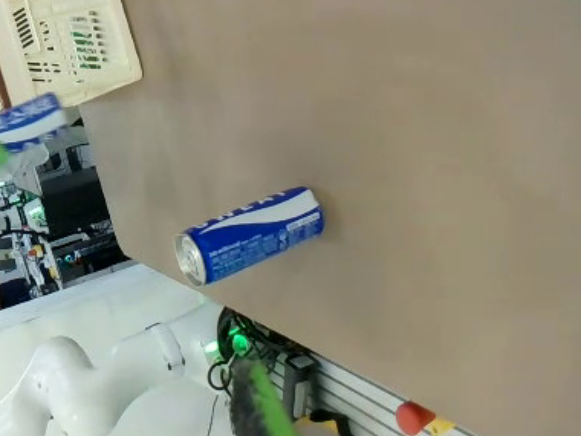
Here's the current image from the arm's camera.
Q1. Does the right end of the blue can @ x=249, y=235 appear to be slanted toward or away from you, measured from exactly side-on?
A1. Away.

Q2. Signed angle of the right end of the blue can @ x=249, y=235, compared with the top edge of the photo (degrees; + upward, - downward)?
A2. 25

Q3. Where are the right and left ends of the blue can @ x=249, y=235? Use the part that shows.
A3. x=318, y=202 and x=181, y=267

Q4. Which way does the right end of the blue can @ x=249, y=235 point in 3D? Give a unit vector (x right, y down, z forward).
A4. (0.77, -0.37, 0.53)

